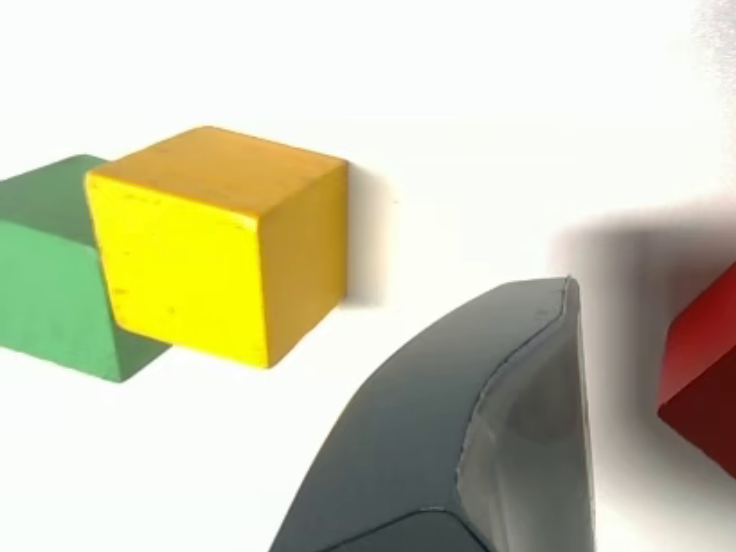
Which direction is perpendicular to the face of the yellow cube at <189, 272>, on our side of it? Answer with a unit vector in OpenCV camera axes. [-0.43, 0.43, -0.80]
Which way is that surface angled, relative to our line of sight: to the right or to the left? left
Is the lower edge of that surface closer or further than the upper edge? further
